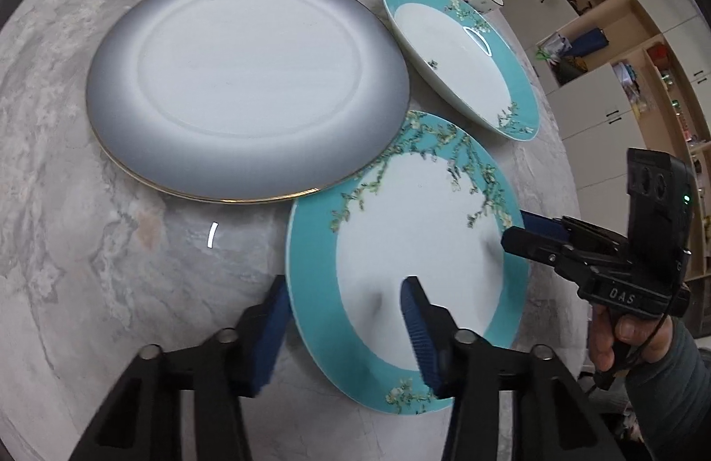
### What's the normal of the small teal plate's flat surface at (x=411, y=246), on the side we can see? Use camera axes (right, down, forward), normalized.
x=0.42, y=-0.19, z=-0.89

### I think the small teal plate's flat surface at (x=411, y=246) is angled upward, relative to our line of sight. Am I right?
yes

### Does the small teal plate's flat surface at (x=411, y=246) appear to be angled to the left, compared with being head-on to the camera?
no

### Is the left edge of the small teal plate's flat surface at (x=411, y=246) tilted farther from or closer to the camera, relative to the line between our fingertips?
closer

